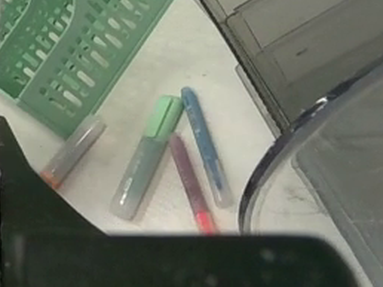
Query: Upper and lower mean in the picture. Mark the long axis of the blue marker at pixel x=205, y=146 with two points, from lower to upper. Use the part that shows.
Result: x=226, y=207 and x=185, y=87
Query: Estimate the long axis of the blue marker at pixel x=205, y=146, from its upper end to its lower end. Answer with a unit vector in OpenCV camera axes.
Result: [0.24, 0.81, -0.53]
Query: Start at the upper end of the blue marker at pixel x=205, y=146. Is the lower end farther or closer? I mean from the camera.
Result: Closer.
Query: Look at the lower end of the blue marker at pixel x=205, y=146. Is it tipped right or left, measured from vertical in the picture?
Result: Right.
